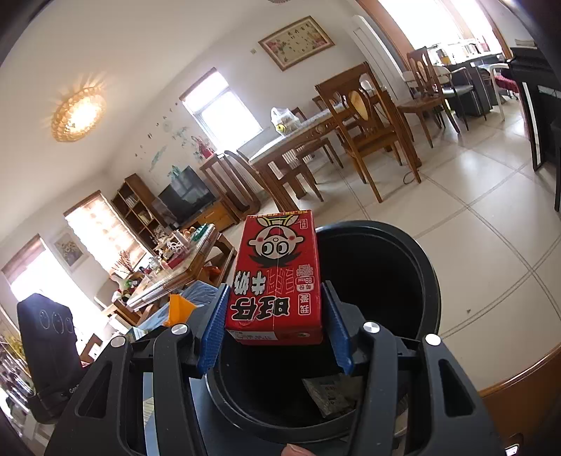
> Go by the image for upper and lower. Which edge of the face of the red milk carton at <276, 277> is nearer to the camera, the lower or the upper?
Lower
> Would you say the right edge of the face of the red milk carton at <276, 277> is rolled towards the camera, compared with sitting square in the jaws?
Yes
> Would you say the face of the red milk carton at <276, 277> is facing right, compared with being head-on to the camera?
No
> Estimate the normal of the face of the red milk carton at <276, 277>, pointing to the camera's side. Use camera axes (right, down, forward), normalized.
x=-0.18, y=-0.66, z=-0.73
